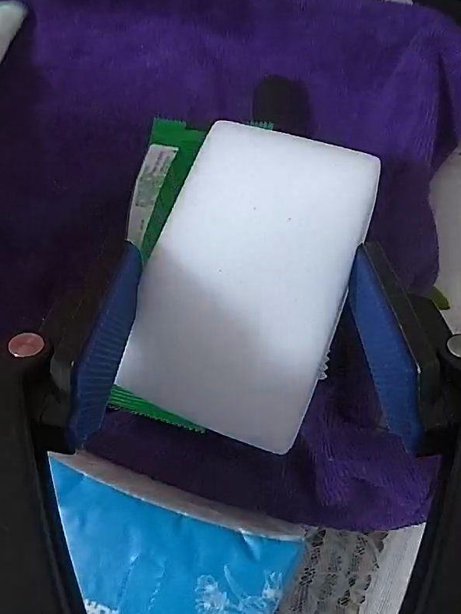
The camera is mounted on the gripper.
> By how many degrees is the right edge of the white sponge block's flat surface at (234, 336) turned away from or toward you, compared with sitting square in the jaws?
Toward by 10°.
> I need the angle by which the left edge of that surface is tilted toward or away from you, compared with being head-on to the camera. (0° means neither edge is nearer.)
Away by 12°.
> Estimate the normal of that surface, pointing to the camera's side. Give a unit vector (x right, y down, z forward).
x=-0.21, y=-0.01, z=-0.98
